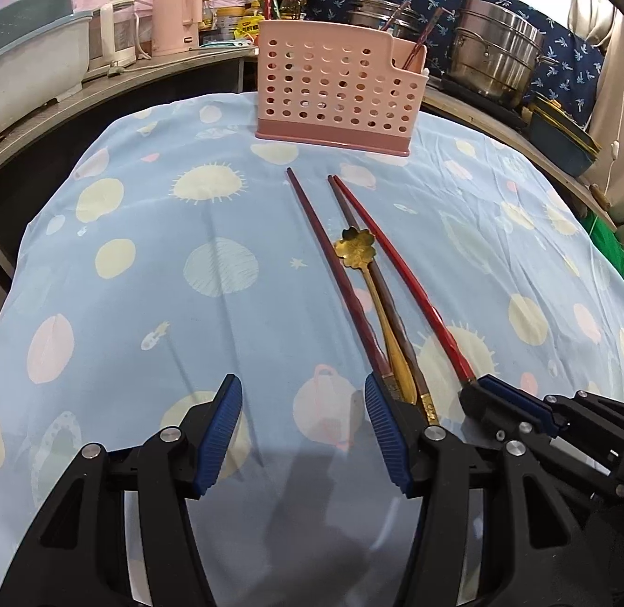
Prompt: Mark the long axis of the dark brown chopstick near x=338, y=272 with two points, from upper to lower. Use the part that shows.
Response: x=287, y=168 and x=384, y=378

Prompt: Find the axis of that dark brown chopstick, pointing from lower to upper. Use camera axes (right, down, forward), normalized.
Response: (-0.30, -0.81, 0.50)

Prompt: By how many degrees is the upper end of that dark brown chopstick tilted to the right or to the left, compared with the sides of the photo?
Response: left by 25°

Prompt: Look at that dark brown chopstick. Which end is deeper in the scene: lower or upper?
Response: upper

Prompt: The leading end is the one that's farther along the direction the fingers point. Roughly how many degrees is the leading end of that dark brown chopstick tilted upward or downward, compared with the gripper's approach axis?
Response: up by 42°

